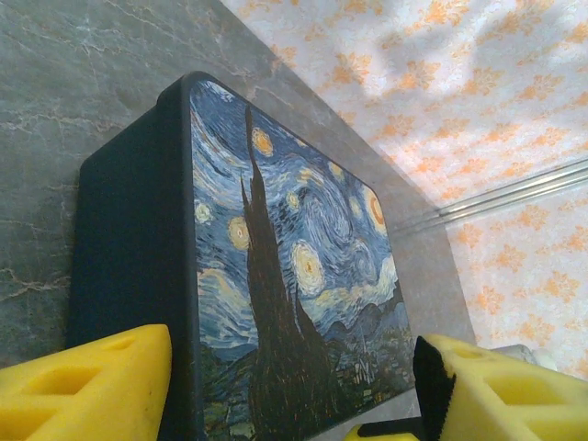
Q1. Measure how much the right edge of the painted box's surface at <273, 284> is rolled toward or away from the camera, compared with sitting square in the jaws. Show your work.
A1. Normal (right, down, forward): (0.81, -0.29, -0.51)
Line between the fingertips: (1.00, -0.02, -0.01)
Result: away by 55°

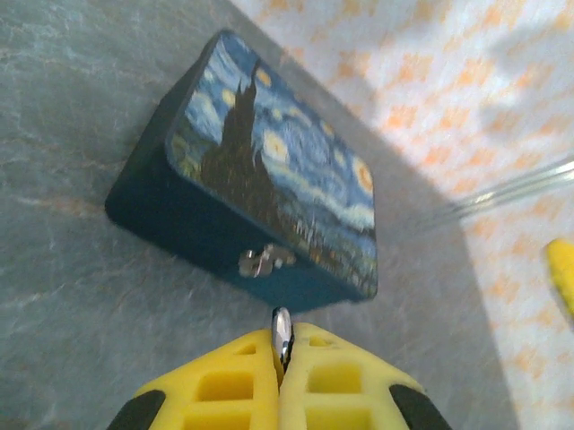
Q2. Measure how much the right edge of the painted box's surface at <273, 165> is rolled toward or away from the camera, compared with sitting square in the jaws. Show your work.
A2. Normal (right, down, forward): (0.72, -0.35, -0.60)
Line between the fingertips: (1.00, -0.02, -0.01)
Result: away by 47°

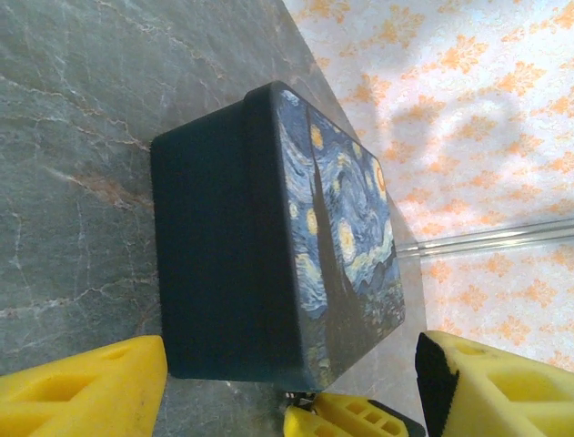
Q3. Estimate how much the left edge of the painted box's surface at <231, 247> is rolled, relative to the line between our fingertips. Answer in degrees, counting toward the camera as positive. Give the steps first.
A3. Normal (right, down, forward): (-0.51, -0.08, -0.86)
Line between the fingertips: (1.00, -0.02, -0.02)
Result: -29

